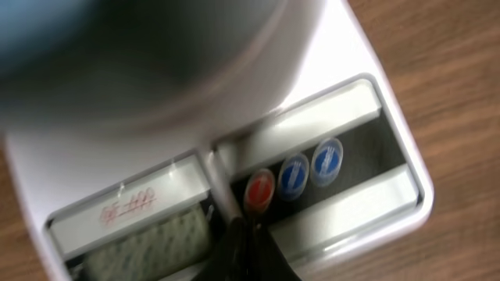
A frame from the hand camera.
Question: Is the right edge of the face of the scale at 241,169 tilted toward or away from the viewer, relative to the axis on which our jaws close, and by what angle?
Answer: toward by 1 degree

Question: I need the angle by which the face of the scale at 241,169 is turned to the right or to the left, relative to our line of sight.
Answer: left by 4 degrees

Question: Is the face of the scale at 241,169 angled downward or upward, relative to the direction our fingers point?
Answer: up

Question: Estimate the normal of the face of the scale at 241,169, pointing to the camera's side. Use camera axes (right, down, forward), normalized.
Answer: (-0.03, -0.01, -1.00)

